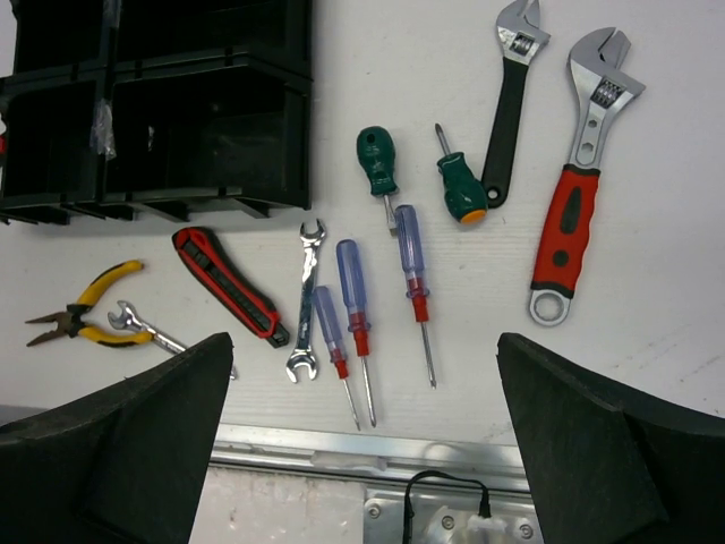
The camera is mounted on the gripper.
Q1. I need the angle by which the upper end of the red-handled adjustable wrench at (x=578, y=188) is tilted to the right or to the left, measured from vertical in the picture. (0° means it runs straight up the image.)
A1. To the right by 15 degrees.

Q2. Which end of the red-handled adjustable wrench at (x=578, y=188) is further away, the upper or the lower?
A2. The upper end.

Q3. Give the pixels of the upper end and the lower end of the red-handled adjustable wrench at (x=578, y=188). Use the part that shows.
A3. (x=619, y=27) and (x=542, y=324)

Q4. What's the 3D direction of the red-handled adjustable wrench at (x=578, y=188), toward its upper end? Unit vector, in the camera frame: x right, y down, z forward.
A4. (0.29, -0.96, 0.07)

